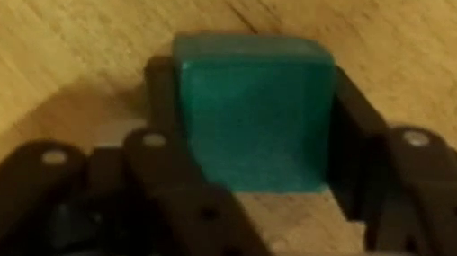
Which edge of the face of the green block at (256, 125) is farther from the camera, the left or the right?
The right edge.
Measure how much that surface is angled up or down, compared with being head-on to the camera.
Down by 18°.
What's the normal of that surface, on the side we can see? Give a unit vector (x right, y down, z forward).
[0.16, 0.31, -0.94]
